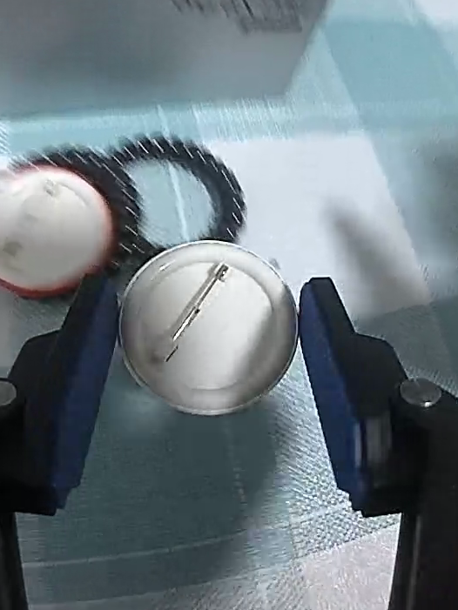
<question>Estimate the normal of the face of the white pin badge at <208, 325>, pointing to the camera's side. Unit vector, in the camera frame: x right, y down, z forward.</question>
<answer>x=0.06, y=-0.27, z=-0.96</answer>
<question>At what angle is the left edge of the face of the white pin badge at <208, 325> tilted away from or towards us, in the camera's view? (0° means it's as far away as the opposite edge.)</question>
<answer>towards us by 2°</answer>
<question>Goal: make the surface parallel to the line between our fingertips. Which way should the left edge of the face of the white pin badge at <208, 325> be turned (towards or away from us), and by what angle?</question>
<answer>0°</answer>
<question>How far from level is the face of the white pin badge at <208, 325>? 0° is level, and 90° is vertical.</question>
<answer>10°</answer>
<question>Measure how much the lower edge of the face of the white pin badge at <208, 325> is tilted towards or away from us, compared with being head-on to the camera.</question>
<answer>towards us by 13°</answer>
